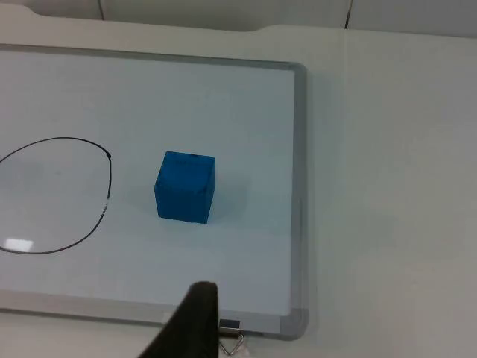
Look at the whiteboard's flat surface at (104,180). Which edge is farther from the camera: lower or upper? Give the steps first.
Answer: Normal (right, down, forward): x=0.00, y=-0.66, z=-0.75
Result: Upper.
